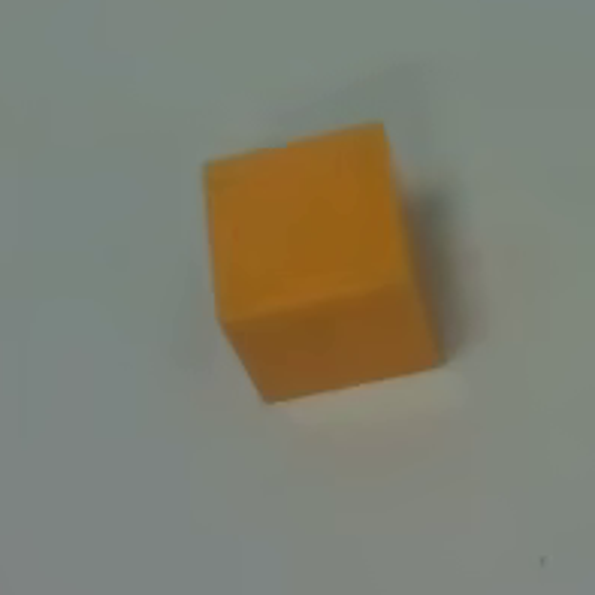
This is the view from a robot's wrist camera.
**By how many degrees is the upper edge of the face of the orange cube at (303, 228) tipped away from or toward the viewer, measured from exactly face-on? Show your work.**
Normal (right, down, forward): (-0.21, -0.47, -0.86)
Result: 31° away

